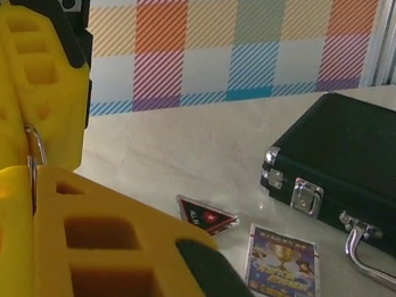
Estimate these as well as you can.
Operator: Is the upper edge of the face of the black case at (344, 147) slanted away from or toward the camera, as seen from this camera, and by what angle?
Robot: away by 59 degrees
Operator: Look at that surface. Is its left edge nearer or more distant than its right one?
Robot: nearer
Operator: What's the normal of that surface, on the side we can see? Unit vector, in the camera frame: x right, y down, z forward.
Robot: (0.11, -0.82, -0.56)
